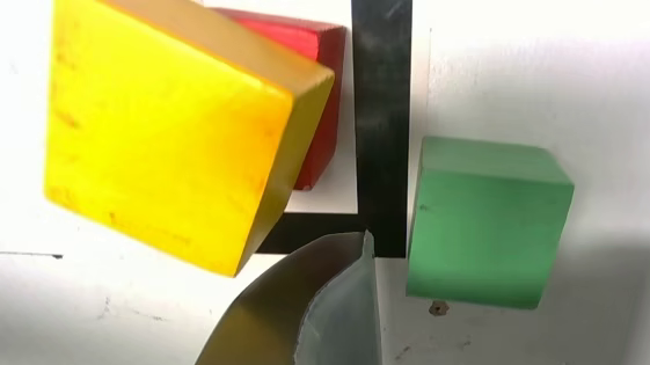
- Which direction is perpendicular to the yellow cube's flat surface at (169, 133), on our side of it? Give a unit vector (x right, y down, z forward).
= (-0.18, 0.30, -0.94)
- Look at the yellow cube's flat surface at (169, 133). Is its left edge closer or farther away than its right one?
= farther away
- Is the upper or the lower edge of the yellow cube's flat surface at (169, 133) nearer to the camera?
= upper
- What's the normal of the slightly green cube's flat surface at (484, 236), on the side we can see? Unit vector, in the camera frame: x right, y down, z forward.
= (-0.22, 0.30, -0.93)
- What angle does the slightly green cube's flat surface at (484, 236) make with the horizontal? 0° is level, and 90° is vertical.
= 2 degrees
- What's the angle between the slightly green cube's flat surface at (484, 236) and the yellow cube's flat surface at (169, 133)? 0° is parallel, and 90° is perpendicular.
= 3 degrees
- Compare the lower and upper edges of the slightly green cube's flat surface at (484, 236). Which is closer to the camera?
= upper
